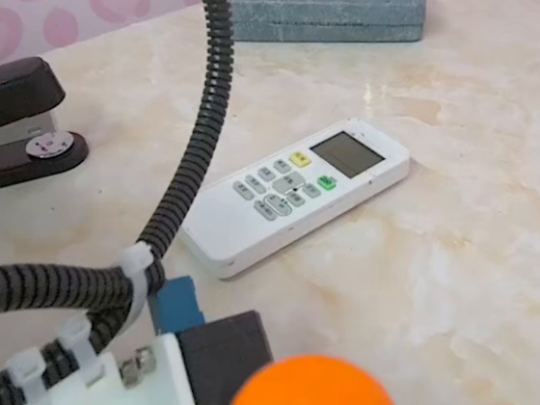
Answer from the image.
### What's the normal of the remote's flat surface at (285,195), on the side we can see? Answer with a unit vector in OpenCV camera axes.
[-0.06, -0.78, -0.63]

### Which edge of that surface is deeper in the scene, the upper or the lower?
upper

